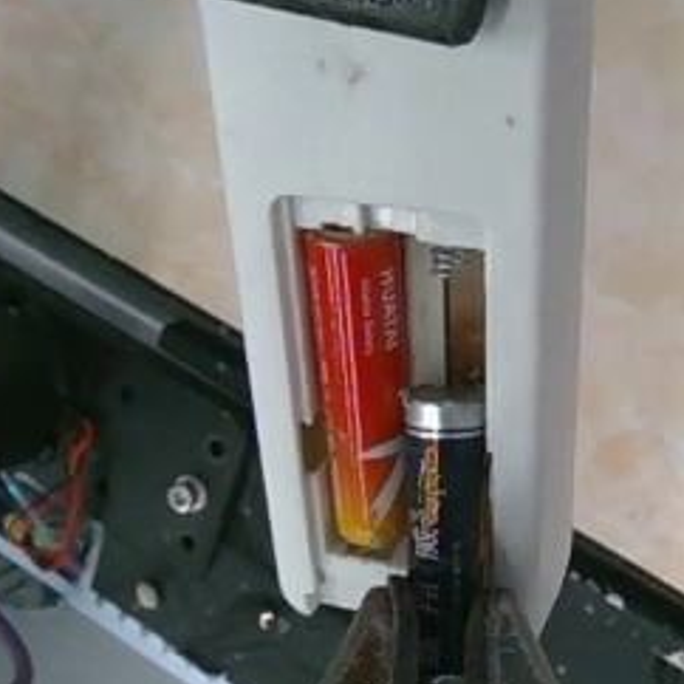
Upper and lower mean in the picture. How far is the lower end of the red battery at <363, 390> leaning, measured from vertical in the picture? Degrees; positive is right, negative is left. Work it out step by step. Ends: lower <372, 553>; upper <354, 226>
Result: 3
